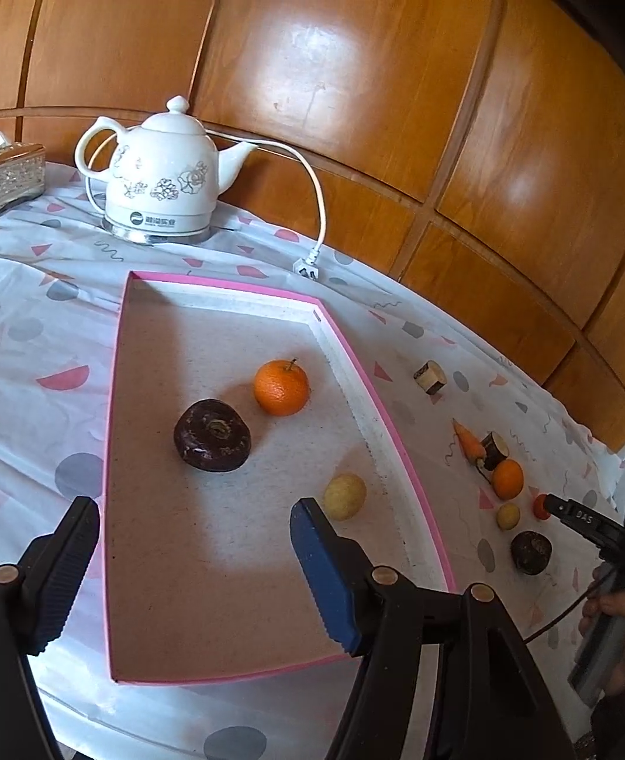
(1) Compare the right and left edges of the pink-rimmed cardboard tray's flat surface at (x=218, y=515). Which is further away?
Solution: the right edge
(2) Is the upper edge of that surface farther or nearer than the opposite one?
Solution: farther
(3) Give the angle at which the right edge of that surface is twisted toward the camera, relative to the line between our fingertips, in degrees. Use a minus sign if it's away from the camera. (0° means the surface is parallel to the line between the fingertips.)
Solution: -10
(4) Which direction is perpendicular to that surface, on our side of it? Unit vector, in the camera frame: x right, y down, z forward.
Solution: (0.41, -0.71, -0.57)
